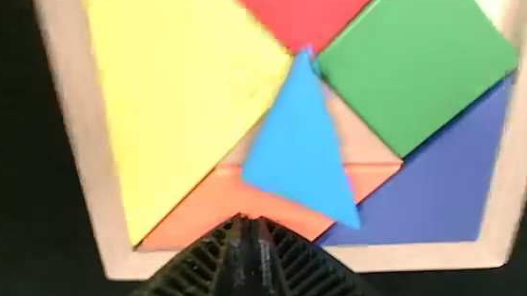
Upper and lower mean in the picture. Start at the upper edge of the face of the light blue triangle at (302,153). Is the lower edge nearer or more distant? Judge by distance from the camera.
More distant
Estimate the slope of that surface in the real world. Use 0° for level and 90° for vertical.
3 degrees
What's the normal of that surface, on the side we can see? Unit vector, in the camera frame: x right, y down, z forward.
x=-0.05, y=0.44, z=-0.90
